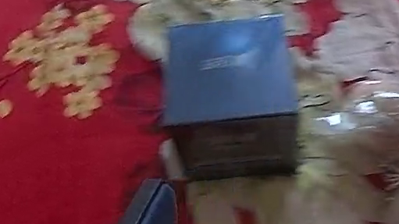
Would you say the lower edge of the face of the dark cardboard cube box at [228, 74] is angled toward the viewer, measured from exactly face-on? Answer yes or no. Yes
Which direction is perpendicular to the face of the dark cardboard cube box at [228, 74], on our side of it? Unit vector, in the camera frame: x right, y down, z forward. x=-0.13, y=-0.51, z=-0.85
